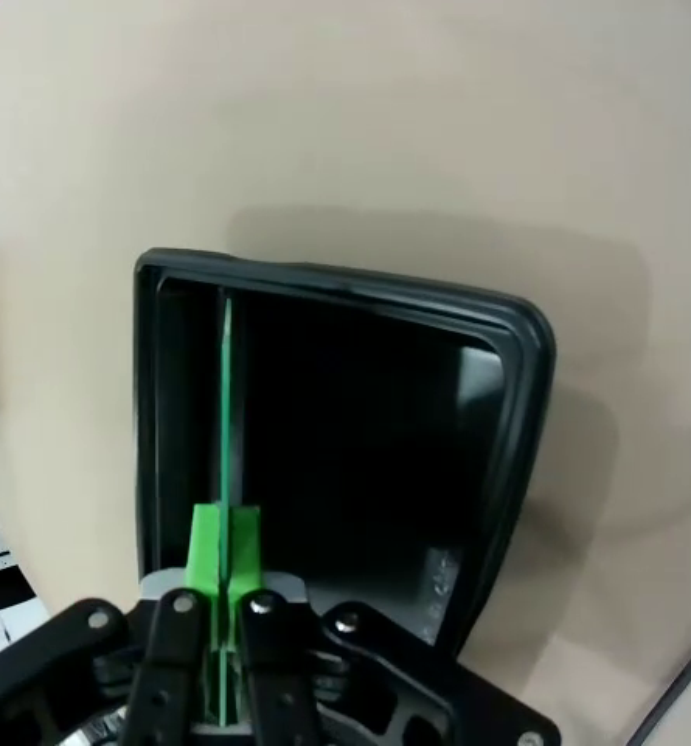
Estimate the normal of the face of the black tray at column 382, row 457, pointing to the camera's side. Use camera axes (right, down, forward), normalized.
(-0.63, 0.14, -0.76)

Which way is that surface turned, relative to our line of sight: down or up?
Down

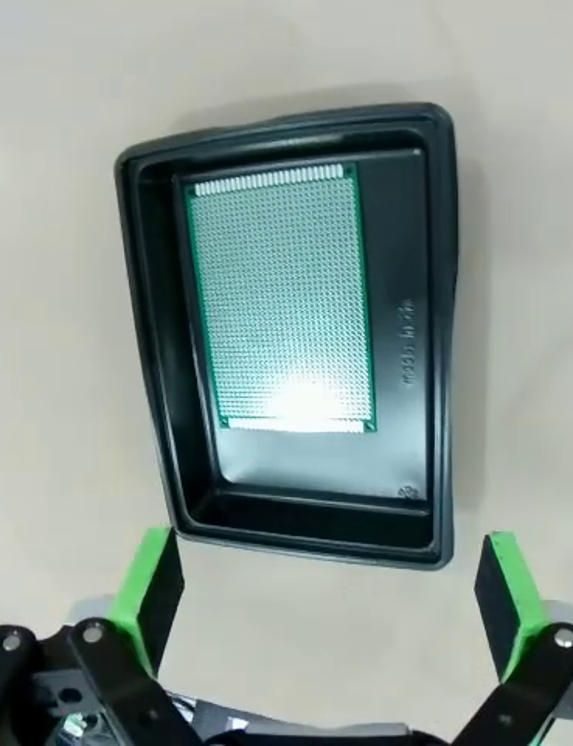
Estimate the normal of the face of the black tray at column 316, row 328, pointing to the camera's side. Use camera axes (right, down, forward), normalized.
(-0.33, 0.32, -0.89)

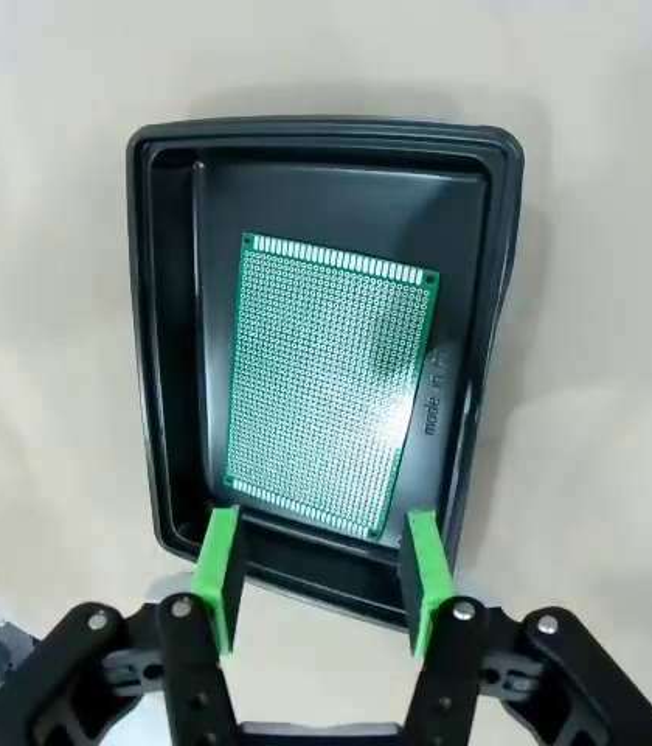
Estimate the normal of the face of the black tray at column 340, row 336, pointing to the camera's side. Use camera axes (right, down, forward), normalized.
(-0.37, 0.32, -0.87)

